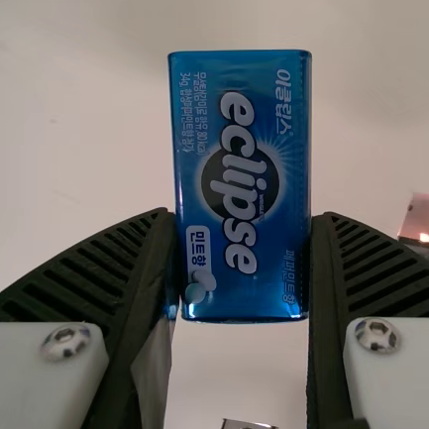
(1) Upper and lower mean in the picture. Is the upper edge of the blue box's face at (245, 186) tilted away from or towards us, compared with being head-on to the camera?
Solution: Towards us
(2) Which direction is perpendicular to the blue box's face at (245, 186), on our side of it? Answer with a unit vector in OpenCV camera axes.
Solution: (-0.14, 0.23, -0.96)
